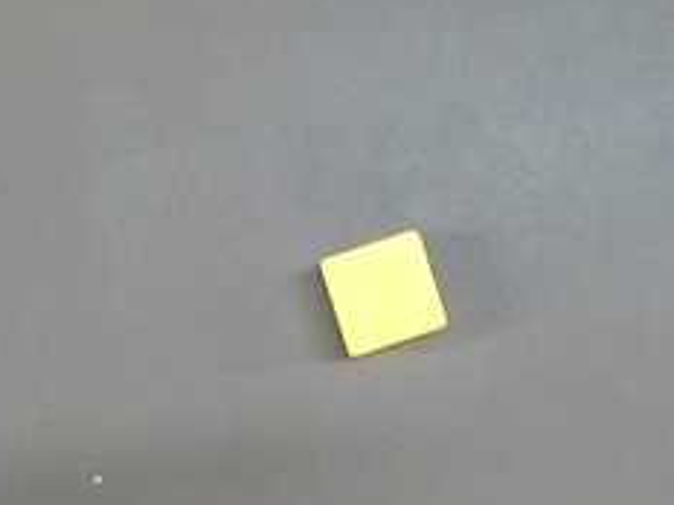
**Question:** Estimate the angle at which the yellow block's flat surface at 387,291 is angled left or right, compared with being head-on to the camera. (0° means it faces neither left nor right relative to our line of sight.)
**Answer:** 2° left.

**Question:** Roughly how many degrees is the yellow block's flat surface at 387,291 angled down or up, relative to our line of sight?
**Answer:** 4° down.

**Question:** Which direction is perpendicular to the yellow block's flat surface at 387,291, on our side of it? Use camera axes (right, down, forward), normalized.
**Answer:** (-0.08, 0.04, -1.00)

